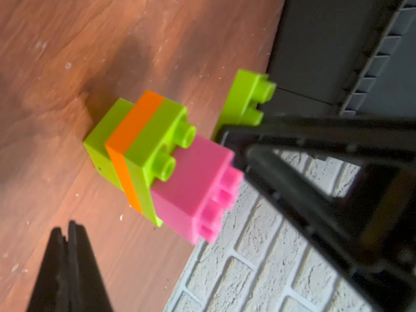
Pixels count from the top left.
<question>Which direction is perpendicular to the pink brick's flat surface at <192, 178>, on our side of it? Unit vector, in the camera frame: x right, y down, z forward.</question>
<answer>x=0.20, y=-0.44, z=-0.88</answer>
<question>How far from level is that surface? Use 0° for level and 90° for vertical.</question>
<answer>81 degrees</answer>
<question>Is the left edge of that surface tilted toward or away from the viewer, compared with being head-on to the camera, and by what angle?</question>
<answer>Toward by 10 degrees</answer>
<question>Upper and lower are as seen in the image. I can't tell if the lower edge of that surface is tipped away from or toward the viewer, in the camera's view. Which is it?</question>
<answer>Toward</answer>
